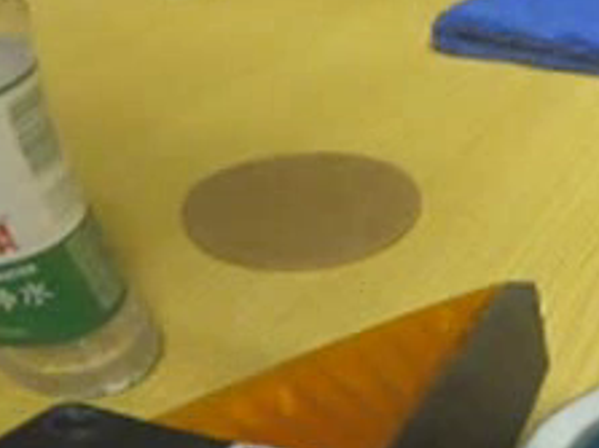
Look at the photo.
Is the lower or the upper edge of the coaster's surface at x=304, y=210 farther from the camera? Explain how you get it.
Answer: Normal (right, down, forward): x=-0.15, y=-0.82, z=-0.56
Result: Upper
